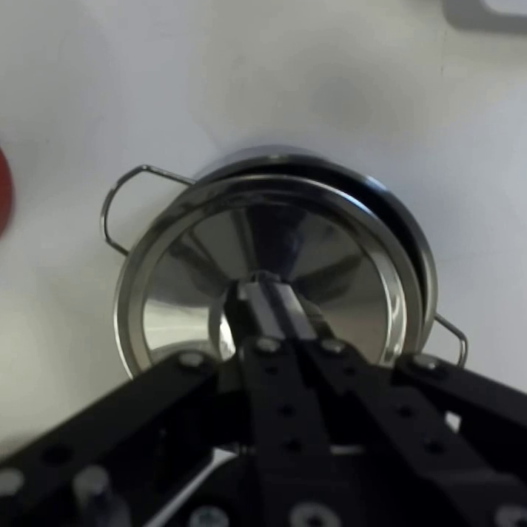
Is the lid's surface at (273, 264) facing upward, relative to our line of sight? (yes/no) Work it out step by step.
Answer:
Normal (right, down, forward): x=0.09, y=0.31, z=-0.94
Result: No.
